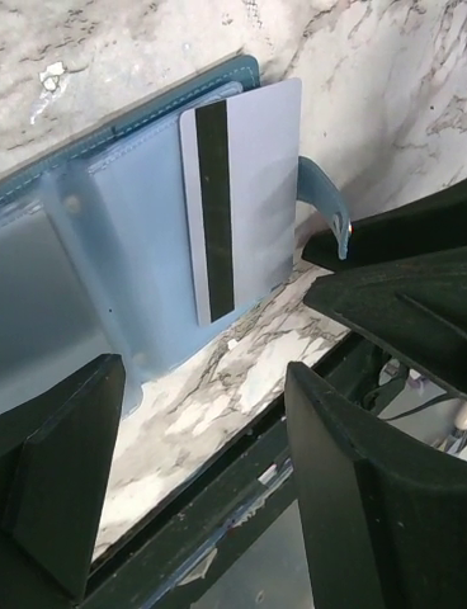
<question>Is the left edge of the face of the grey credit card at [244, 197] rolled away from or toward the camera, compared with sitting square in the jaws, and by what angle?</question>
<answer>41 degrees toward</answer>
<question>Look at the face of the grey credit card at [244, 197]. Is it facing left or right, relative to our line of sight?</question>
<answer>right</answer>
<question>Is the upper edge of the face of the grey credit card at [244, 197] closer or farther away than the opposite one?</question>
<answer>closer</answer>
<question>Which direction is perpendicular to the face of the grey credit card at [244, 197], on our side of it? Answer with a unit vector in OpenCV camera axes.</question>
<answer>(0.67, 0.45, -0.60)</answer>
